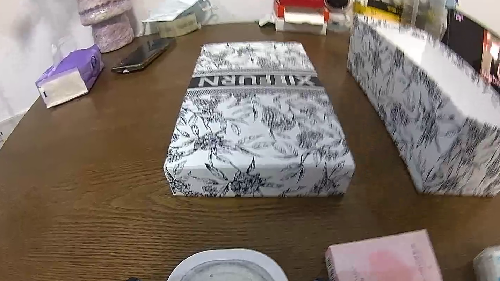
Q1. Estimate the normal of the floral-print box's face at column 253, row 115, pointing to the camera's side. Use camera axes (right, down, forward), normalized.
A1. [-0.03, -0.74, -0.67]

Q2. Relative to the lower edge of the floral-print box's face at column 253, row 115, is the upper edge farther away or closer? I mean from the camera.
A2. farther away

